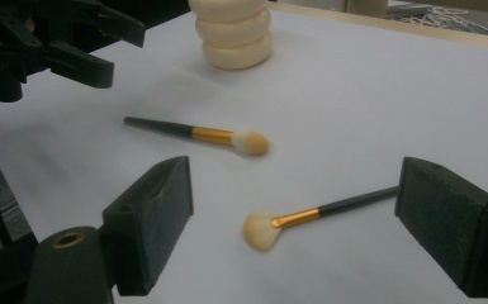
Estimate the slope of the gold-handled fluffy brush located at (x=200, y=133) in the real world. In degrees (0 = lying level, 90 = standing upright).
3 degrees

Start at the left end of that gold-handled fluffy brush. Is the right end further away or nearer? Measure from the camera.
nearer

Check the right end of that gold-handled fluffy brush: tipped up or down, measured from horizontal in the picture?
down

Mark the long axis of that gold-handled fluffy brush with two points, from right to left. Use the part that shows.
(x=268, y=145) and (x=124, y=119)

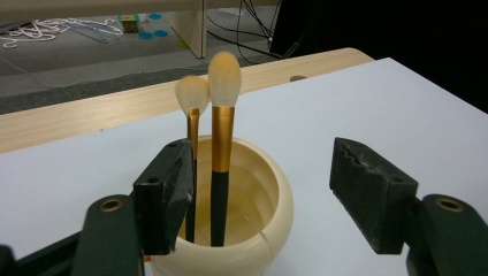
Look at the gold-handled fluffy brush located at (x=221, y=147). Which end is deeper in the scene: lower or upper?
the lower end

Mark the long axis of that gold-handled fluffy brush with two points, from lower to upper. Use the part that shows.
(x=217, y=245) and (x=226, y=52)

